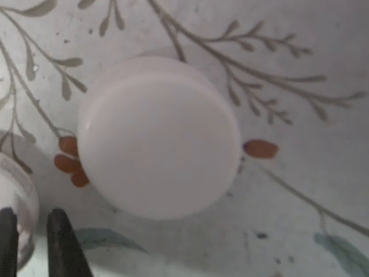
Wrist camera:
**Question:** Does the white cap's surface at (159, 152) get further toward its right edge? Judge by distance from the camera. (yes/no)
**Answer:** yes

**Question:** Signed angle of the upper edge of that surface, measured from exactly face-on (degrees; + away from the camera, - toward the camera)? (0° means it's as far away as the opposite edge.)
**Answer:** -28

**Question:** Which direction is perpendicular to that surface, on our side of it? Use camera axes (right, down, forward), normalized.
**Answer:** [0.26, 0.42, -0.87]

